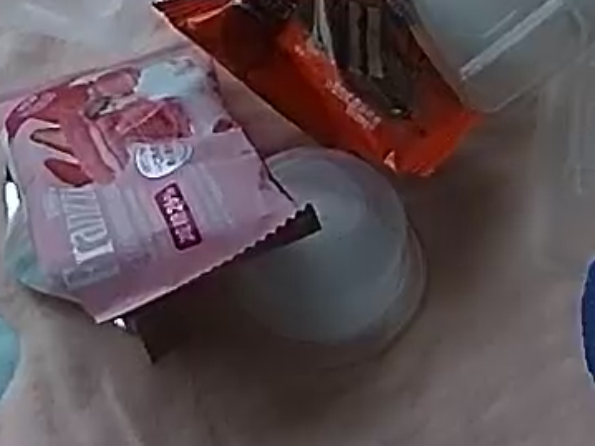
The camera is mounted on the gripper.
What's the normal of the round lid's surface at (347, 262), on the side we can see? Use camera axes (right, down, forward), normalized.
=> x=0.35, y=0.08, z=-0.93
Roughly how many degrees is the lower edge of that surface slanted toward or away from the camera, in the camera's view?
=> Away by 7°.
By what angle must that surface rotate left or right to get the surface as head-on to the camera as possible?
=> Turn it left by 23°.
